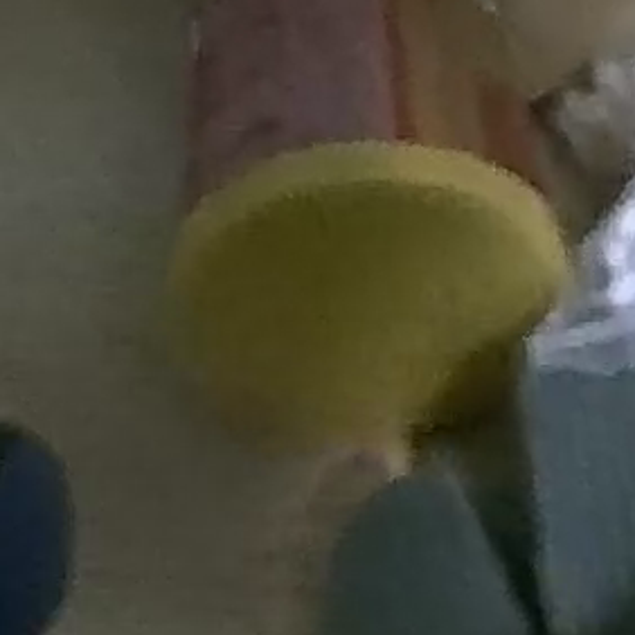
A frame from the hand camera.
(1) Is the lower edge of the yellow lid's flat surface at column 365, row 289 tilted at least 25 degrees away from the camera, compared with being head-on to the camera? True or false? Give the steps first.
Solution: Normal (right, down, forward): (0.01, 0.73, -0.69)
Result: True.
